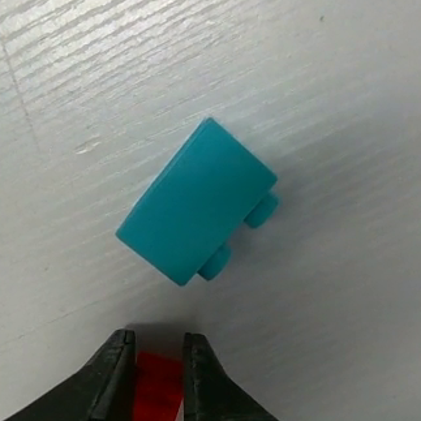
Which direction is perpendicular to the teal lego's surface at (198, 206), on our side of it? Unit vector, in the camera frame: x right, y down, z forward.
(0.02, 0.20, -0.98)

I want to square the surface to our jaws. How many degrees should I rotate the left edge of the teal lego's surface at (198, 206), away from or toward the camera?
turn it 2° toward the camera

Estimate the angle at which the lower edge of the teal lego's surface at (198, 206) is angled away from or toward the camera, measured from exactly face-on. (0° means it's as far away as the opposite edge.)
11° away

